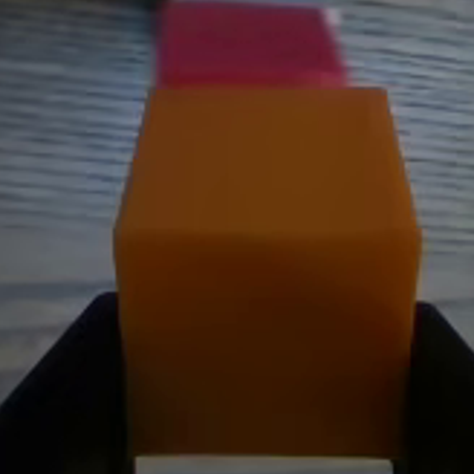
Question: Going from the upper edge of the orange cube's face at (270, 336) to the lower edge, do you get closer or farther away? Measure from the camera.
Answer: farther away

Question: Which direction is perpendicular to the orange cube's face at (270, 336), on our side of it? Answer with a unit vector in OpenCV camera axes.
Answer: [-0.02, 0.52, -0.85]

